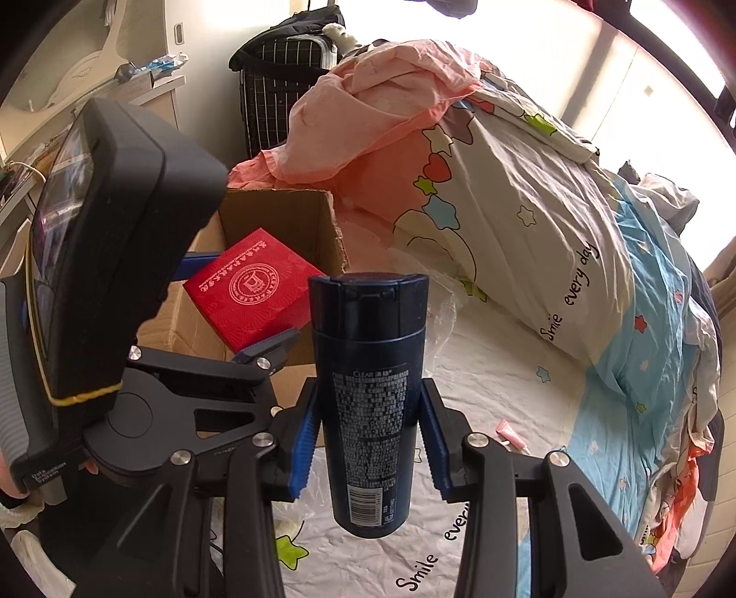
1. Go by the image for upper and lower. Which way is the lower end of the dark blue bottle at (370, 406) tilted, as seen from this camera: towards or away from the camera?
away from the camera
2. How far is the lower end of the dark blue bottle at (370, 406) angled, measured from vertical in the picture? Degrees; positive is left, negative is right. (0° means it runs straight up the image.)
-2
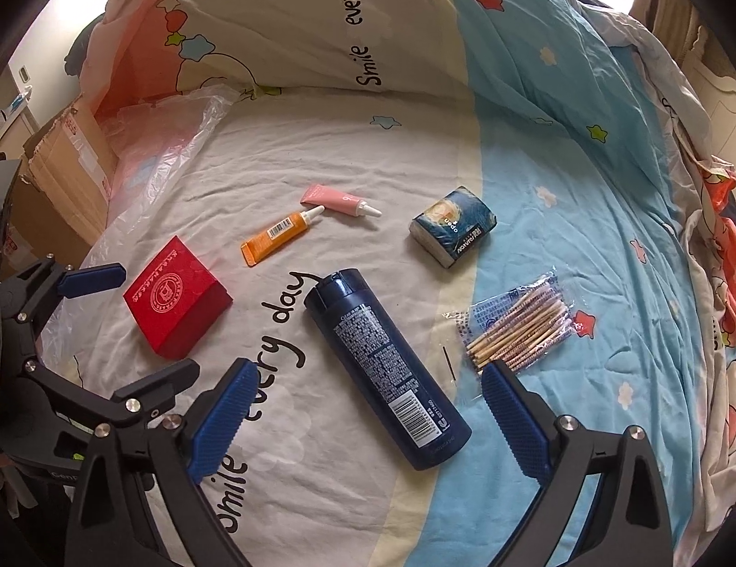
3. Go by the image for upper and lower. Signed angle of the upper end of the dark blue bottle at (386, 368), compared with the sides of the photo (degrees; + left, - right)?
35
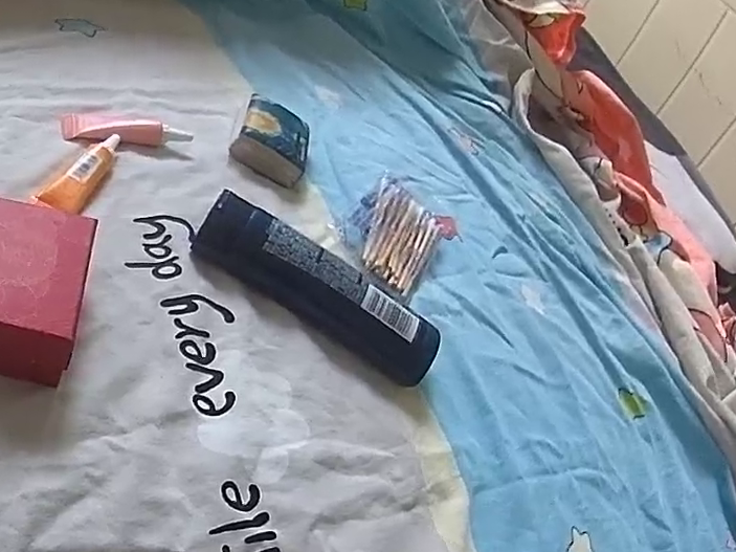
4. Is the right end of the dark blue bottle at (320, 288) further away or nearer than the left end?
further away
